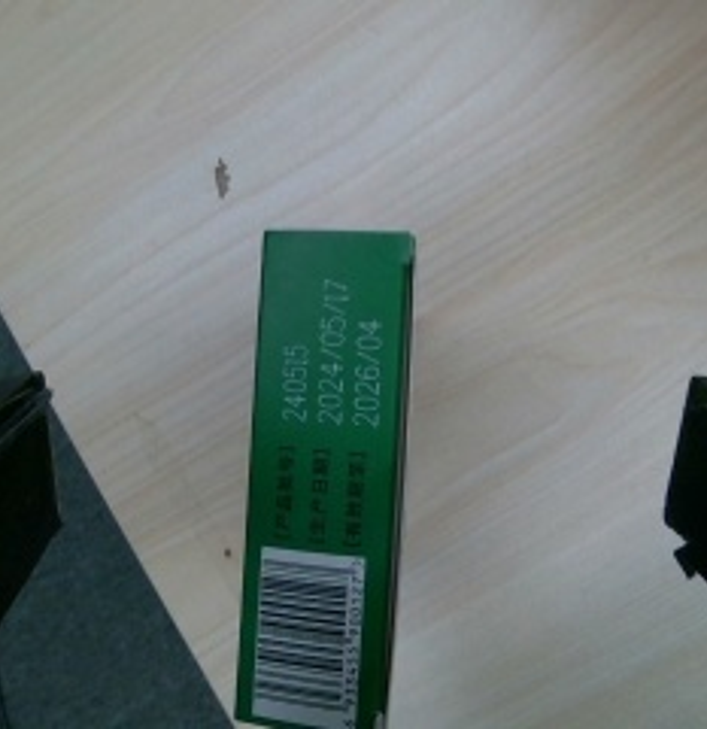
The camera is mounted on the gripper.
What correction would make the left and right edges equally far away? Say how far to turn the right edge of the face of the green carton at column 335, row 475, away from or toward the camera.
Turn it away from the camera by 9 degrees.
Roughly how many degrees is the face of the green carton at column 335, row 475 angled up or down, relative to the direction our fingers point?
Up by 19 degrees.
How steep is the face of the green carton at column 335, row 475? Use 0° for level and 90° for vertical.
4 degrees.
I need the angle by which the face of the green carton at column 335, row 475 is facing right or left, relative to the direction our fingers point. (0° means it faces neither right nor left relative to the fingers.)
Left by 13 degrees.
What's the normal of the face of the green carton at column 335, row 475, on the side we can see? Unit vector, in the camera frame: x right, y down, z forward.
(-0.13, -0.03, -0.99)
